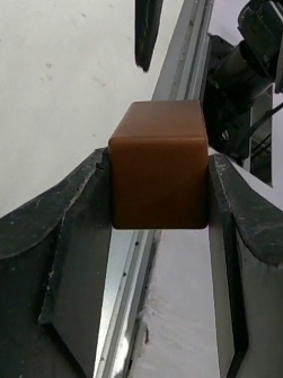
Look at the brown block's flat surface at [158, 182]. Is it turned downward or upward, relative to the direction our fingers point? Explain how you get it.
Normal (right, down, forward): [-0.11, 0.38, -0.92]
Fingers: [0.05, -0.87, 0.49]
Result: up

